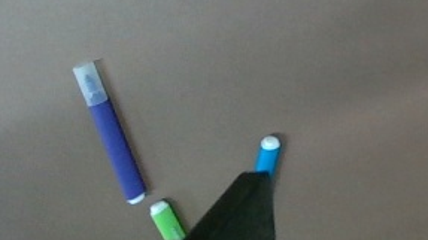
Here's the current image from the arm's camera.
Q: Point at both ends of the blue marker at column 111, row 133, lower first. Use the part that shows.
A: column 140, row 201 and column 82, row 64
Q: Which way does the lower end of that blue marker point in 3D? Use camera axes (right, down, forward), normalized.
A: x=0.35, y=0.88, z=0.31
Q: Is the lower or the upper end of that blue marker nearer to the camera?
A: Upper
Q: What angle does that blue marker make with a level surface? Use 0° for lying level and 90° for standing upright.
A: 1°
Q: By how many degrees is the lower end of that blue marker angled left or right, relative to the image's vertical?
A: Right by 23°
